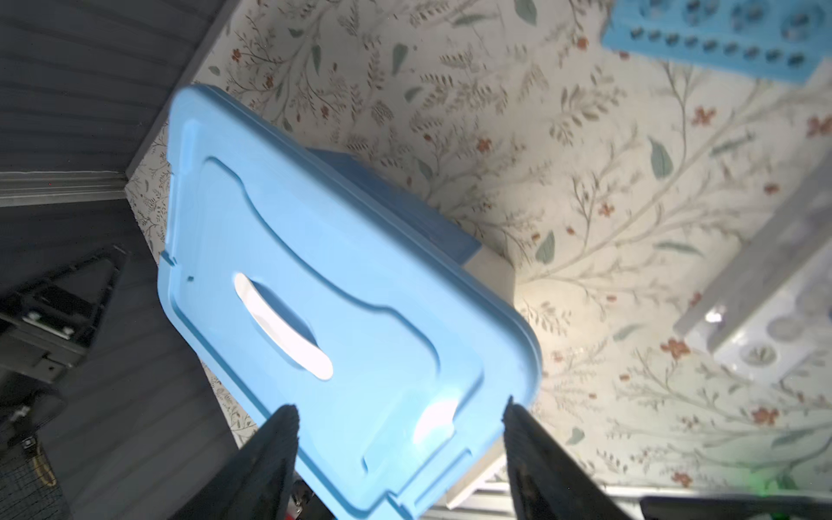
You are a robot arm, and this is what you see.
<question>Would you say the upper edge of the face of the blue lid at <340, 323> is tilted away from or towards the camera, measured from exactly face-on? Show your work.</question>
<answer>Normal (right, down, forward): x=-0.42, y=0.26, z=-0.87
Result: Towards the camera</answer>
